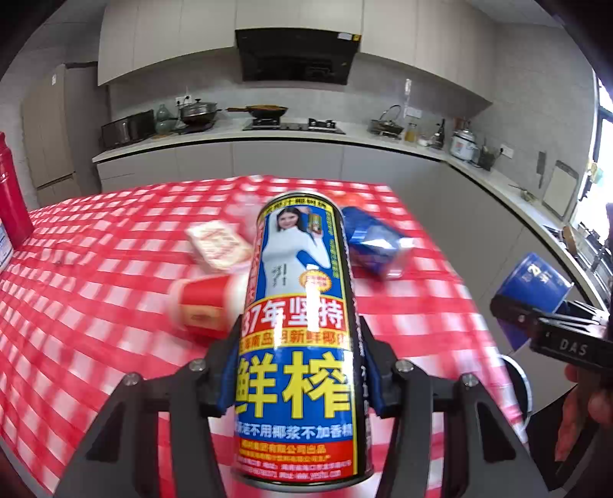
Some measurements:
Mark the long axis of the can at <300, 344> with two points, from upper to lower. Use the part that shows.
<297, 191> and <303, 492>
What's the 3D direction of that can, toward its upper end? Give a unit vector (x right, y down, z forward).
x=-0.04, y=-0.78, z=0.62
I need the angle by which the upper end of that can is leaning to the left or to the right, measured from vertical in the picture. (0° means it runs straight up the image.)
To the left by 1 deg.
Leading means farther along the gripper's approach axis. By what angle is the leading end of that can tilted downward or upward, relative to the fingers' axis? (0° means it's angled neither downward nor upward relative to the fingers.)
Upward by 39 deg.
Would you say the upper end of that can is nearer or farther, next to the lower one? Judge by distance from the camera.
Farther.
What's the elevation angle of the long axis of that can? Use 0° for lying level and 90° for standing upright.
13 deg.
